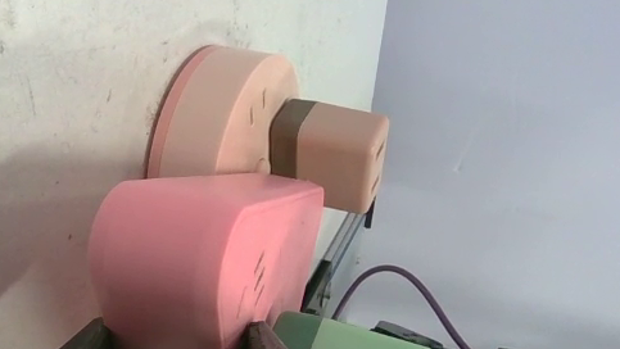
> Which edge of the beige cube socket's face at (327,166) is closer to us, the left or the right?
the right edge
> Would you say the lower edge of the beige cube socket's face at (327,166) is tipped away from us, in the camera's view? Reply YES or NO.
YES
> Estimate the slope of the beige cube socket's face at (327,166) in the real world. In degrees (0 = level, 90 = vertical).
89 degrees
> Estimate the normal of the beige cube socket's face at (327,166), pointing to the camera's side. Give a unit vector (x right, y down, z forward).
(-0.29, 0.50, -0.82)
